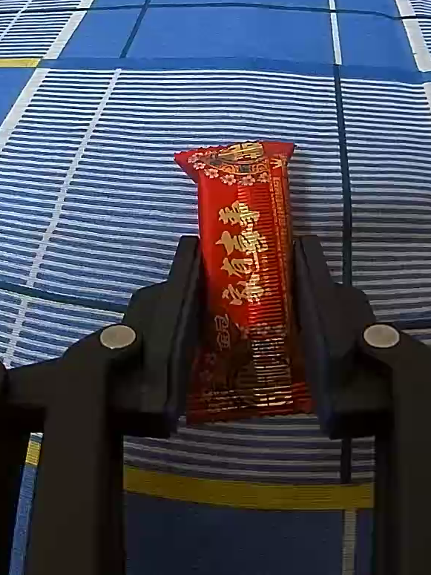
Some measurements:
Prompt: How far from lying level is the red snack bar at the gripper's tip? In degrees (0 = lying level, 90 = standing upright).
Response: 12°

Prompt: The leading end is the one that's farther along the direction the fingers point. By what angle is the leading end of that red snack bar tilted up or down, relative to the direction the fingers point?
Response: Up by 43°

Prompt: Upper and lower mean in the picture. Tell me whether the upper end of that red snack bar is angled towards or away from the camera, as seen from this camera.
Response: Away

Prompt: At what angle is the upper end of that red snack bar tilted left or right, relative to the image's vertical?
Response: Left by 4°

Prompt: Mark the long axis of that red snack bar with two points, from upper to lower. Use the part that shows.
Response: <237, 140> and <256, 423>

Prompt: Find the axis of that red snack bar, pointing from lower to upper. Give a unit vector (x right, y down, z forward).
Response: (-0.04, -0.97, 0.22)

